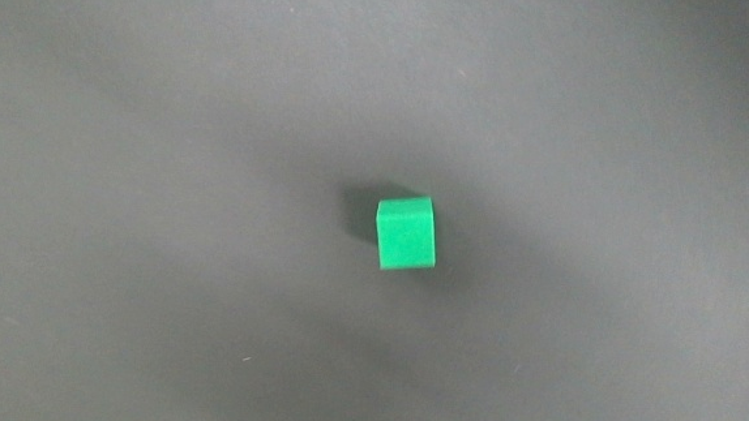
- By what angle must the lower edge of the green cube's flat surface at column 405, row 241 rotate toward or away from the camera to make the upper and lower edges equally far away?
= turn it 19 degrees toward the camera
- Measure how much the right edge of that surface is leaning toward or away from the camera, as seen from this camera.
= 0 degrees
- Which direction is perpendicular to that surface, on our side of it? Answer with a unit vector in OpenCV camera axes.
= x=-0.06, y=0.27, z=-0.96
